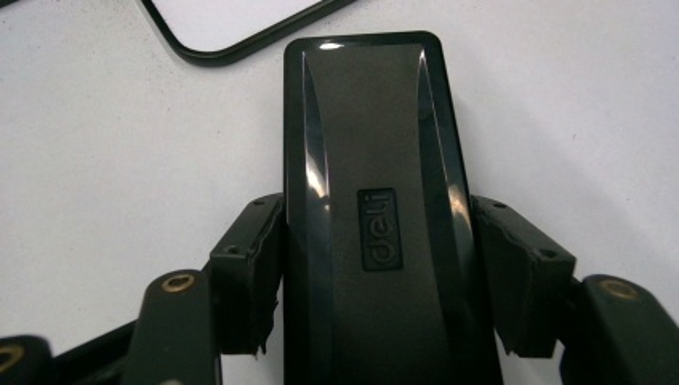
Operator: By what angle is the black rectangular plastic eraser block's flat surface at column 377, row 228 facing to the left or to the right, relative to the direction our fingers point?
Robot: Left by 2°
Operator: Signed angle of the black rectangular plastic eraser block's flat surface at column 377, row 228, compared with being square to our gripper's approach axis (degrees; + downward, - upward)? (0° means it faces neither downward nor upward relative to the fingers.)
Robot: -33
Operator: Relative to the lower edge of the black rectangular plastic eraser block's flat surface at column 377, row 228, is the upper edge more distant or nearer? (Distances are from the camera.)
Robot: More distant
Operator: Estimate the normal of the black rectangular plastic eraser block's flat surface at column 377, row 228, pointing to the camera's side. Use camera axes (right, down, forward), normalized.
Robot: [-0.02, -0.26, -0.97]
